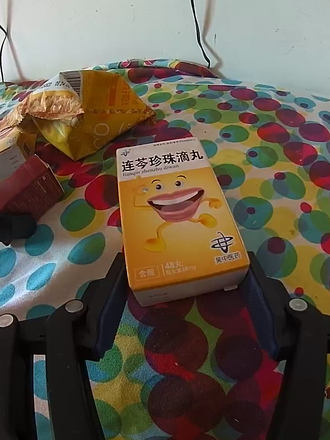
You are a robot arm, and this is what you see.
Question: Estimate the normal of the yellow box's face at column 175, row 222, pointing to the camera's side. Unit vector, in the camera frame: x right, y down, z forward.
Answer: x=-0.08, y=-0.52, z=-0.85

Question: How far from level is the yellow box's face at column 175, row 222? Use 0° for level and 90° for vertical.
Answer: 4 degrees

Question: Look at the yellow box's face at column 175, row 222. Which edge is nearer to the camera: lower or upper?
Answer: the lower edge

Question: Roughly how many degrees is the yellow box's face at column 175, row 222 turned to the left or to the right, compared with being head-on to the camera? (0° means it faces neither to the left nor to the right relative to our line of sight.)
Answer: 3 degrees to the left

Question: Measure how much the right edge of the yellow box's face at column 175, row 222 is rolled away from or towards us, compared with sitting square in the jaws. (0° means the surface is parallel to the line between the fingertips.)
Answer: 1 degree towards us

